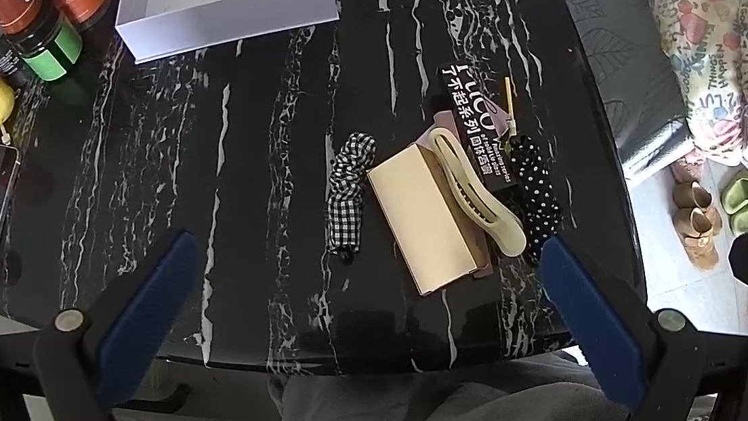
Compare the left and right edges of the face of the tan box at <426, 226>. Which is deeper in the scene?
the left edge
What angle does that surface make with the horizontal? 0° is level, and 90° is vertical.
29°
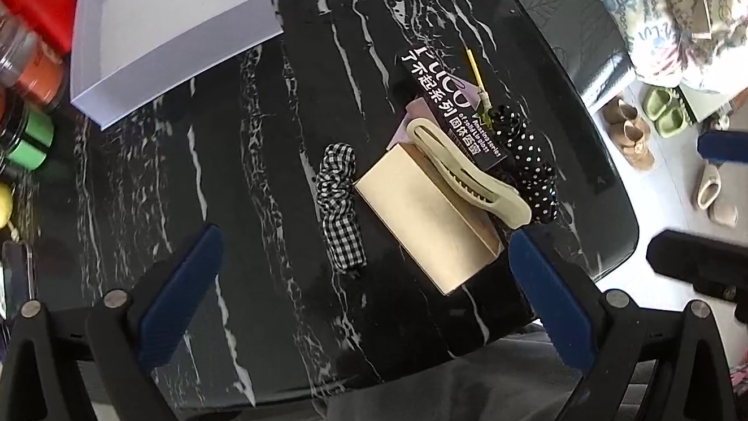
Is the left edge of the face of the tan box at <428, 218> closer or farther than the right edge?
farther
